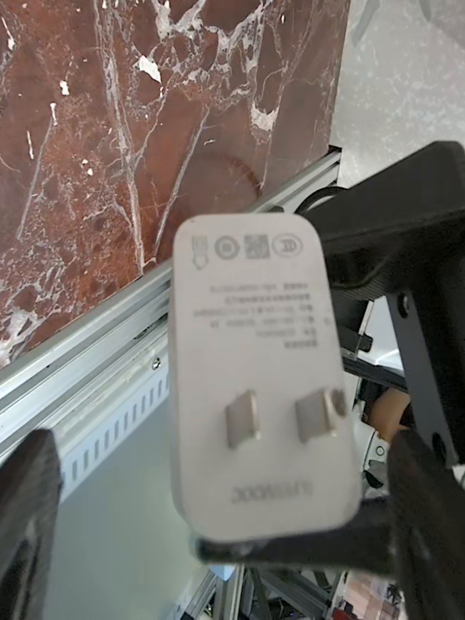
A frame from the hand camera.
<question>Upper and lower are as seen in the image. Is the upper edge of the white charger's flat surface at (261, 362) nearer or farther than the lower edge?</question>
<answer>Farther</answer>
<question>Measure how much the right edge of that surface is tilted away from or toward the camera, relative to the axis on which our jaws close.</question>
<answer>Away by 6 degrees</answer>
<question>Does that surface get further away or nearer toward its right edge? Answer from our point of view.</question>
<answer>Further away</answer>
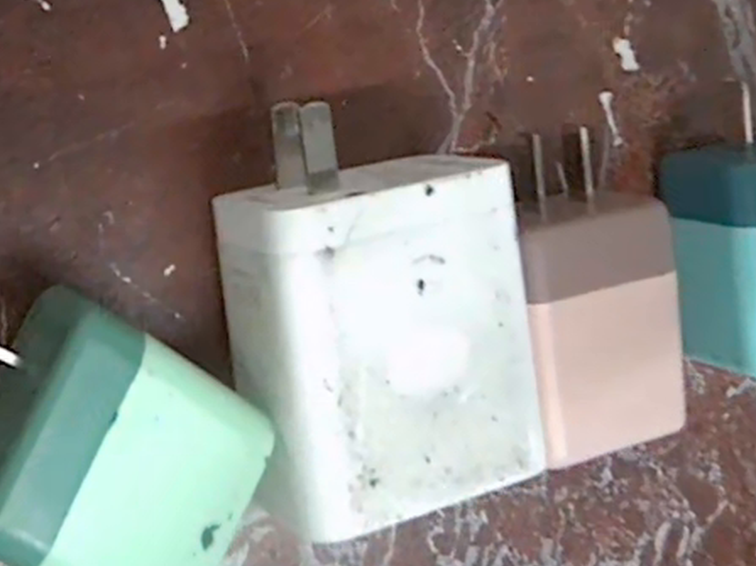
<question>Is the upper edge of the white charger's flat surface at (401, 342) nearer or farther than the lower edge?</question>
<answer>Nearer</answer>
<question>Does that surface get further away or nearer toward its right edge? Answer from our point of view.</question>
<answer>Further away</answer>
